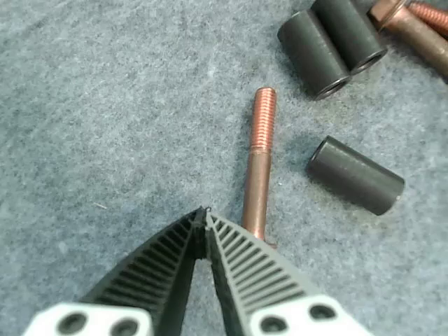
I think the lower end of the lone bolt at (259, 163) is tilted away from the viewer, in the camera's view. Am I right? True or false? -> false
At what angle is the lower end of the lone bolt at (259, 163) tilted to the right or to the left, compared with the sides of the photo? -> to the left by 5 degrees
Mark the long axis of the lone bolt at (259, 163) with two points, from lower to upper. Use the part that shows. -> (253, 238) and (266, 87)
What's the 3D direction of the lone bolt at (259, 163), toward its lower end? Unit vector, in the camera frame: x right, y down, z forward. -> (-0.11, 0.98, -0.17)
